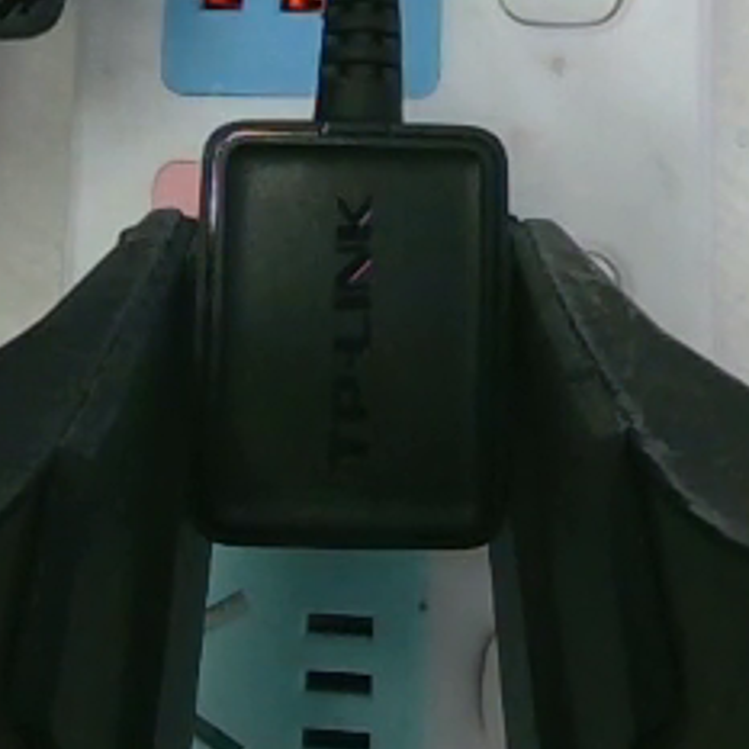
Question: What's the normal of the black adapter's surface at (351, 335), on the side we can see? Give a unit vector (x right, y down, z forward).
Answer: (-0.01, -0.12, -0.99)

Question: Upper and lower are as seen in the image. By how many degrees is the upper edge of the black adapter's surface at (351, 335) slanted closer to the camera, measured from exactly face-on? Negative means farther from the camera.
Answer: -8

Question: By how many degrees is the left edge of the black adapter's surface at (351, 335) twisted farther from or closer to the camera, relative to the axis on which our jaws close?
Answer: farther by 1°

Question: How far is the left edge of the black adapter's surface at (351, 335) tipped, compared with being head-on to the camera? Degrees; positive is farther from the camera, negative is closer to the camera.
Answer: 2

